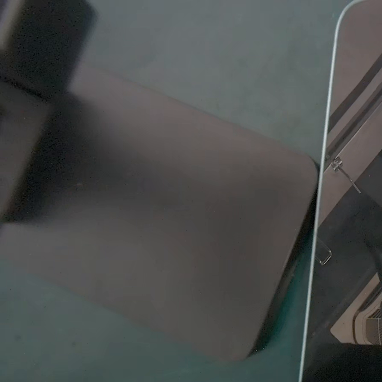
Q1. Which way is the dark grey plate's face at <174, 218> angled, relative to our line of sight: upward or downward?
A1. Up

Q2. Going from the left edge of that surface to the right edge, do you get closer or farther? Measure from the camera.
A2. Closer

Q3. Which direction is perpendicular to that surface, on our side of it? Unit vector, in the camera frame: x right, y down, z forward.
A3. x=-0.63, y=-0.19, z=-0.76

